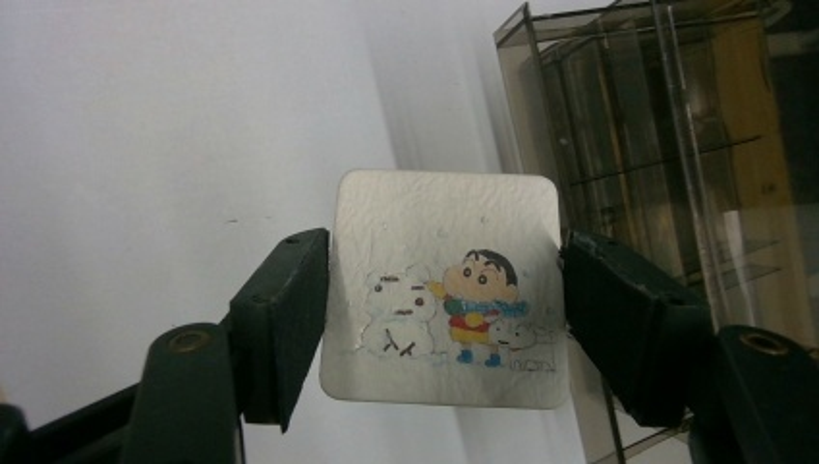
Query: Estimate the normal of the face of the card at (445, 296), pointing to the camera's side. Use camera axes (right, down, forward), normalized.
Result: x=-0.03, y=-0.22, z=-0.97
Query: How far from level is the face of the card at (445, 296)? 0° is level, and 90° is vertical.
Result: 22°
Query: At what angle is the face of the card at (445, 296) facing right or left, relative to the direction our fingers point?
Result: left by 2°
